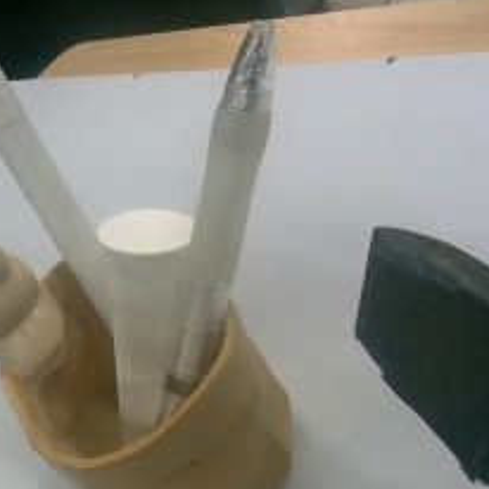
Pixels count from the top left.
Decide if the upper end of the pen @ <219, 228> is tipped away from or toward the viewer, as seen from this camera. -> Toward the viewer
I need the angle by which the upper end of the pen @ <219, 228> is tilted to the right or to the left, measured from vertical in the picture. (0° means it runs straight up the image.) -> 12 degrees to the right
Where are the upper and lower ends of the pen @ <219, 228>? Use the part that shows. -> <264, 21> and <177, 420>
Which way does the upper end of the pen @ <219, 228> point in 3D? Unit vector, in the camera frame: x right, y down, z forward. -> (0.21, -0.88, -0.42)
